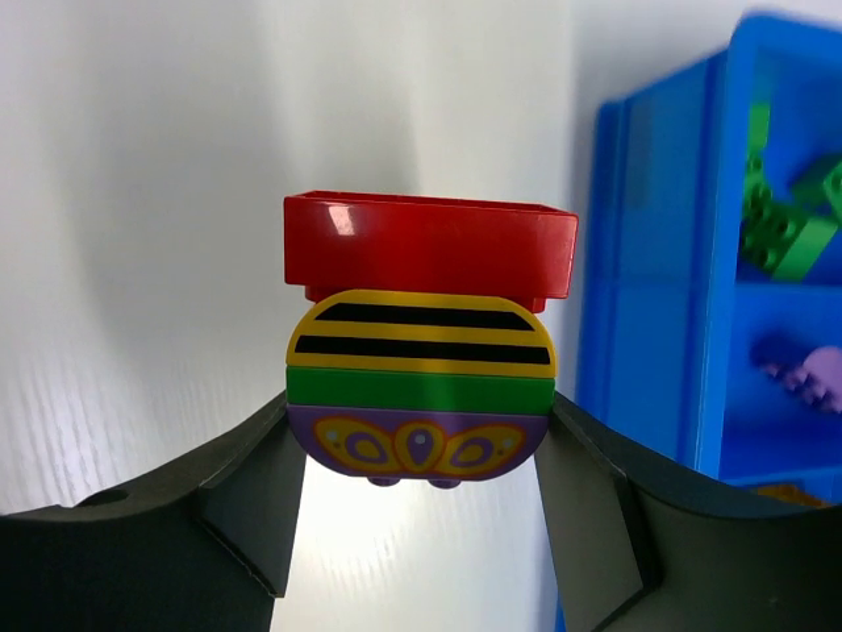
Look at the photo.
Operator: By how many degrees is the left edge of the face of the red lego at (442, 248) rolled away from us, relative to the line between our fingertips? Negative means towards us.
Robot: 0
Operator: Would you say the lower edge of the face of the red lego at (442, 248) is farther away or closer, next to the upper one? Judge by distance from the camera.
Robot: Farther away.
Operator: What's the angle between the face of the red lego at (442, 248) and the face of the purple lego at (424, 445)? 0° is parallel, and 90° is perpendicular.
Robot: 2 deg.
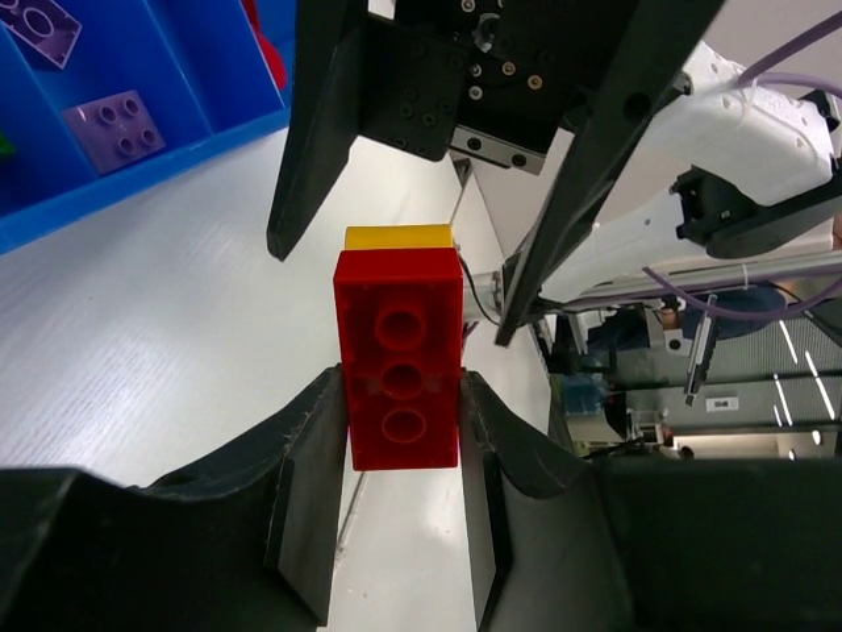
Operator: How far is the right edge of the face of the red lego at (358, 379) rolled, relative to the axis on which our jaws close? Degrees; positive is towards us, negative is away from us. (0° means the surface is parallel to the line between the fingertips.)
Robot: -2
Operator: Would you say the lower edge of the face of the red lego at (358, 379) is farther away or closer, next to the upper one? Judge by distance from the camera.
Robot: Farther away.
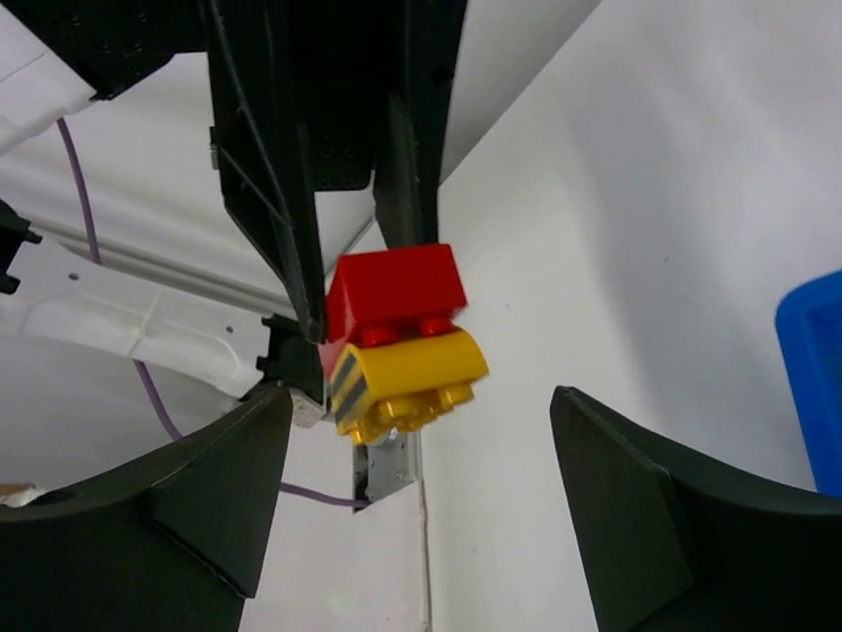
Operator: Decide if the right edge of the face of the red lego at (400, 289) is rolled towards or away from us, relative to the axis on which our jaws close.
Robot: Away.
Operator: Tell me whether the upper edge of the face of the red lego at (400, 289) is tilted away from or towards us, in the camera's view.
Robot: Away.
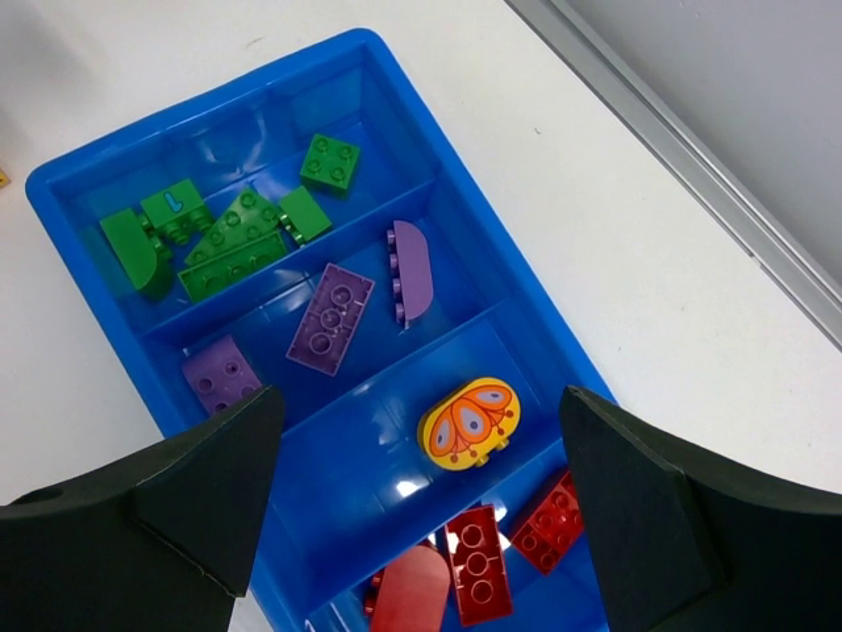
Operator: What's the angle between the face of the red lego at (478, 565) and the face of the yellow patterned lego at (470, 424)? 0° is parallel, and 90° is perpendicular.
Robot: 4 deg.
